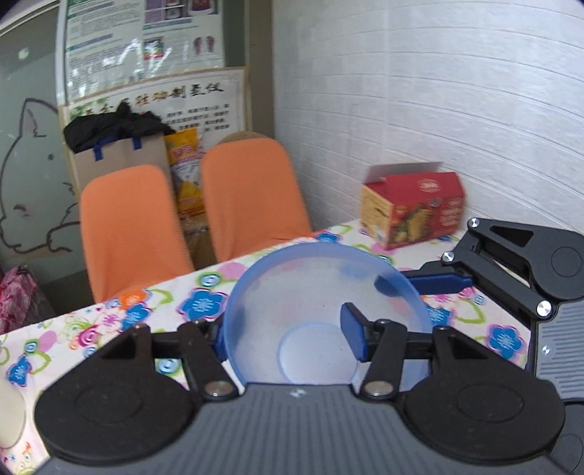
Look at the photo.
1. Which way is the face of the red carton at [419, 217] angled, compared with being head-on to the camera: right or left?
Right.
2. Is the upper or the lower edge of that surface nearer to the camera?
The upper edge.
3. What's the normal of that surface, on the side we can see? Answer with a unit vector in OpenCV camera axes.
(0.26, 0.47, -0.84)
